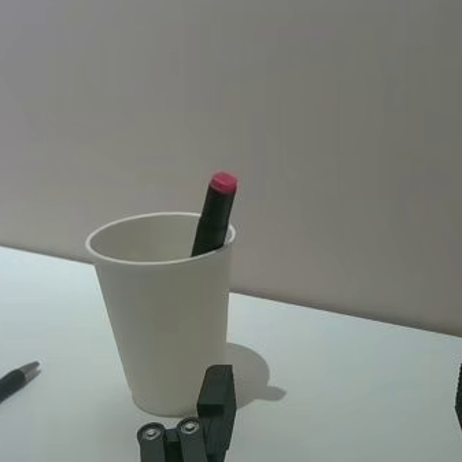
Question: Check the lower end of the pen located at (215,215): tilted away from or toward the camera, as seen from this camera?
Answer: Away

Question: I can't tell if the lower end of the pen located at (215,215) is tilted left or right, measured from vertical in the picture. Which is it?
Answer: Left

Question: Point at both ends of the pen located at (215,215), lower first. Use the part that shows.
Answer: (203,258) and (228,172)

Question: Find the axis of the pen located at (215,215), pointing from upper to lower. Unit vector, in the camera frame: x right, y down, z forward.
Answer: x=-0.26, y=0.80, z=0.55

